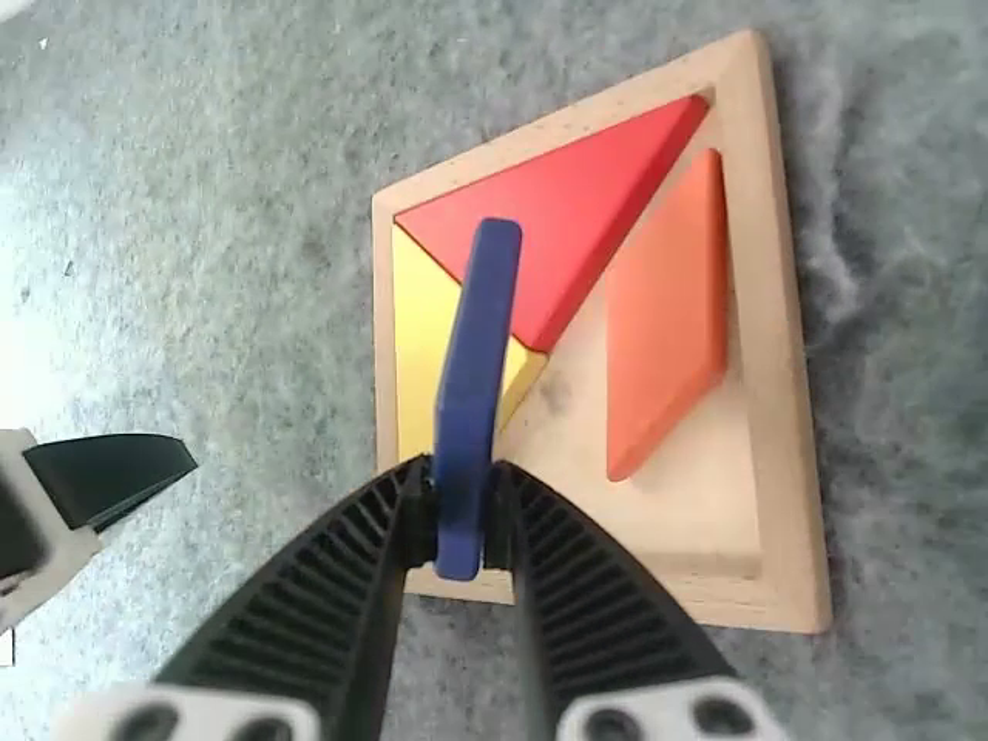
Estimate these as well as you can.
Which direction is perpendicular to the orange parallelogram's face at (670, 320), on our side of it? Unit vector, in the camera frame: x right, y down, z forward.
(-0.66, -0.07, -0.75)
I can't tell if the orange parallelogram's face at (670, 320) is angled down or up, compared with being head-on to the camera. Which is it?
Up
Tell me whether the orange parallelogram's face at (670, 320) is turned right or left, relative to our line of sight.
Left
